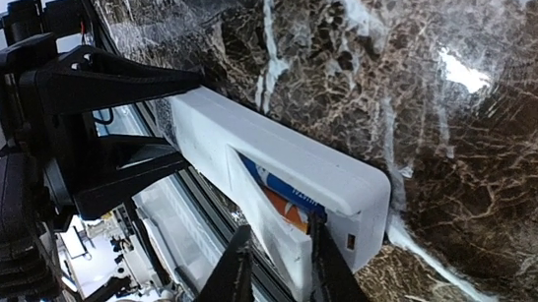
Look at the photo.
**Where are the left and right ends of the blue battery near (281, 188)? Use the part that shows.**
(237, 158) and (326, 216)

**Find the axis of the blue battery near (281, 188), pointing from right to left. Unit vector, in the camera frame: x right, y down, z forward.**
x=-0.66, y=-0.39, z=0.65

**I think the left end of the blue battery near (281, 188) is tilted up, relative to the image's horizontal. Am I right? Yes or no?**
yes

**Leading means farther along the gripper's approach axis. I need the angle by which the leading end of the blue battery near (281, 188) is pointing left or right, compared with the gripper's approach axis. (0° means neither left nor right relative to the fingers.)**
left by 43°

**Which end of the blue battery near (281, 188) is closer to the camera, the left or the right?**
right

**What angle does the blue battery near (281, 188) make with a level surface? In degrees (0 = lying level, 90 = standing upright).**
2°

